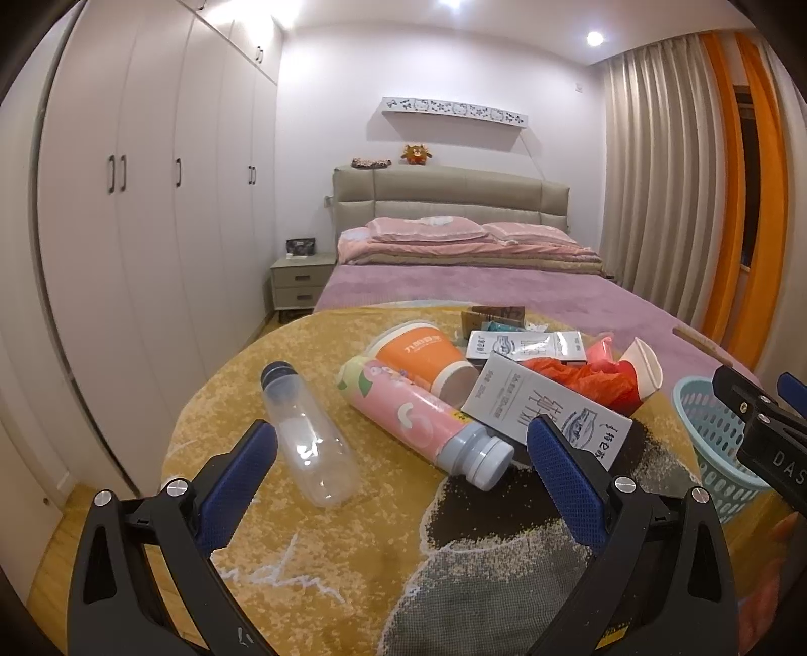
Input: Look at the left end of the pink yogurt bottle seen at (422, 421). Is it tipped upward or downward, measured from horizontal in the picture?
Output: up
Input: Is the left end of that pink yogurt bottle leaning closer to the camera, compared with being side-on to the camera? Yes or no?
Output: no
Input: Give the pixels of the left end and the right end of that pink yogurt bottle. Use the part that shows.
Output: (343, 366) and (503, 473)
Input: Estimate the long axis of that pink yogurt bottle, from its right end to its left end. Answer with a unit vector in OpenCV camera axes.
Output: (-0.71, -0.35, 0.60)
